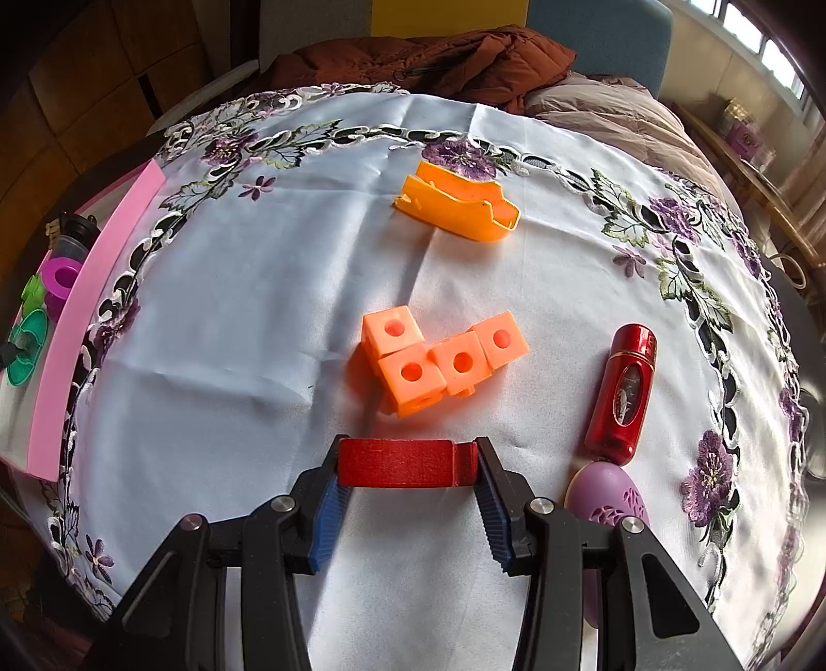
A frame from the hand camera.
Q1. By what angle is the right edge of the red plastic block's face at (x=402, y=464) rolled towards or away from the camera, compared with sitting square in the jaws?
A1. 3° towards

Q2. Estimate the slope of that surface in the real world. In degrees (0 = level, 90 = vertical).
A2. 8°

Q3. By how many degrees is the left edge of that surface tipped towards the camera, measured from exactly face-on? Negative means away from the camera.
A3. -4

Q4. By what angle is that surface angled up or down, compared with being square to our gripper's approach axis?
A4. 31° up

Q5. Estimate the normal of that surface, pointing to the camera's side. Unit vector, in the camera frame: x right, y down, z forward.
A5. x=-0.04, y=-0.35, z=-0.94

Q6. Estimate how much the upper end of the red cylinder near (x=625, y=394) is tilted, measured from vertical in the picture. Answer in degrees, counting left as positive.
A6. -12

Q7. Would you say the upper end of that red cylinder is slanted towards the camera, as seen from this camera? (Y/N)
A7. N

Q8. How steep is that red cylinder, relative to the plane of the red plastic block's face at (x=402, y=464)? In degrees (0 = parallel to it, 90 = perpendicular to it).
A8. 9°

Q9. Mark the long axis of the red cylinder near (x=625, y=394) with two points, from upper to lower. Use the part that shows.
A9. (x=637, y=324) and (x=606, y=462)

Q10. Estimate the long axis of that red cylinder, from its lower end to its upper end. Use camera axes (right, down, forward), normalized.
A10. x=0.50, y=-0.76, z=0.42

